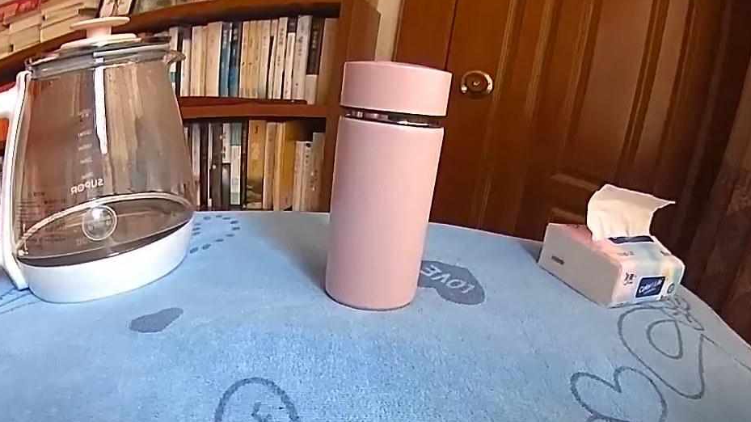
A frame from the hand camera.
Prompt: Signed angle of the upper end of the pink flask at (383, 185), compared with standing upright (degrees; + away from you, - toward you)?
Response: -1

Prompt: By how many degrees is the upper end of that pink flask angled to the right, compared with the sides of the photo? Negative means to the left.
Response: 7

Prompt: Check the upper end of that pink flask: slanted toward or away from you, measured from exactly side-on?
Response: Toward

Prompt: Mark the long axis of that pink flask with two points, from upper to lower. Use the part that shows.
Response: (400, 62) and (368, 310)

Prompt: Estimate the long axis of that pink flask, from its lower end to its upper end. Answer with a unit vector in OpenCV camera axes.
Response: (0.10, -0.96, -0.28)

